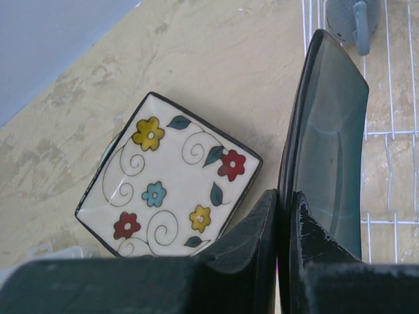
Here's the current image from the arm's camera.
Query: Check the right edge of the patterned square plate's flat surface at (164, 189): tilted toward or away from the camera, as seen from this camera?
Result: Toward the camera
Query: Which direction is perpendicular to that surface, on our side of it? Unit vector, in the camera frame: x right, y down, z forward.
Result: (-0.49, -0.14, -0.86)
